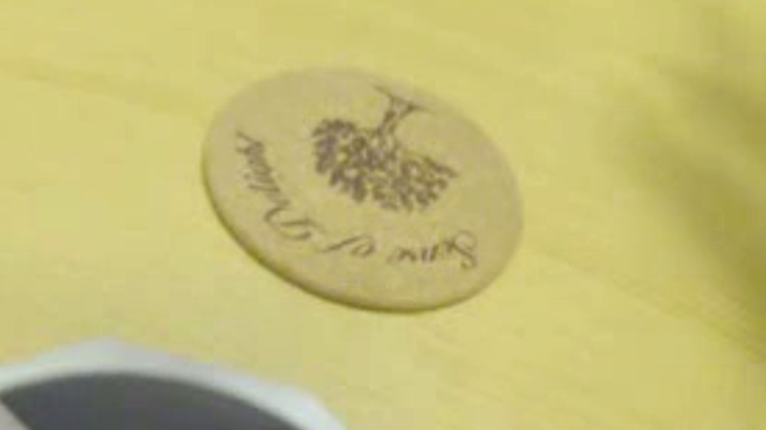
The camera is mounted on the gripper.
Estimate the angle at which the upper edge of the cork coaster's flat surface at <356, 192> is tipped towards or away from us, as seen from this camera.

38 degrees away

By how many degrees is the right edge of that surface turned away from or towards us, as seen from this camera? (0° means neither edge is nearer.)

16 degrees away

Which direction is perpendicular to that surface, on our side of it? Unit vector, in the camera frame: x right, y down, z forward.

x=0.25, y=-0.57, z=-0.78

